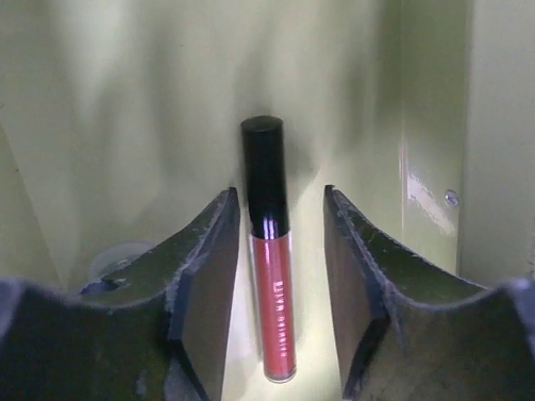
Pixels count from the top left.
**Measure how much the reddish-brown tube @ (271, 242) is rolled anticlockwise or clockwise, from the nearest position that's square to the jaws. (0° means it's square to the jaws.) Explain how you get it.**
Ends: upper (263, 116); lower (280, 382)
Axis, lower to upper (right, down, forward): (-0.06, -0.88, -0.48)
Fingers: (0.02, -0.84, 0.54)
Result: 3 degrees anticlockwise

